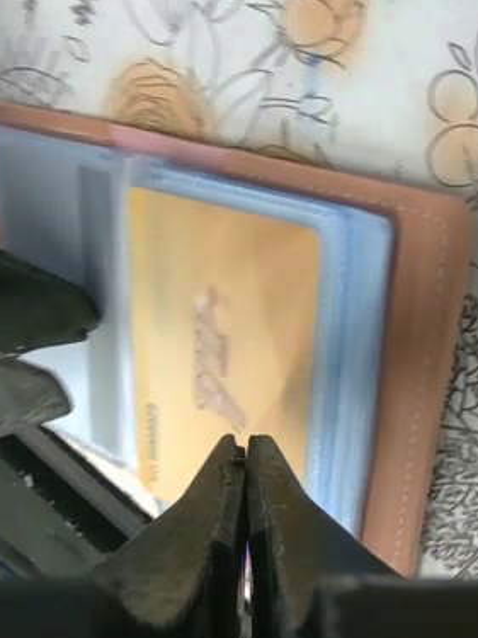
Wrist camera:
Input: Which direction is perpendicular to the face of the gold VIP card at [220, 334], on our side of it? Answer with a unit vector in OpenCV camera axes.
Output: (-0.65, 0.26, -0.72)
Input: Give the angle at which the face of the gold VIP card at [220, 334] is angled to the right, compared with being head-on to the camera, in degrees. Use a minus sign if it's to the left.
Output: -44
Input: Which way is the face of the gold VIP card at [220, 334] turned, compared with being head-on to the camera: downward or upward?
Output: Down.
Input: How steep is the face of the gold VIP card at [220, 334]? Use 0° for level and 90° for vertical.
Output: 1 degree.
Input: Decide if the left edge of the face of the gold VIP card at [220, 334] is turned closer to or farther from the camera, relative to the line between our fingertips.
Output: Farther.
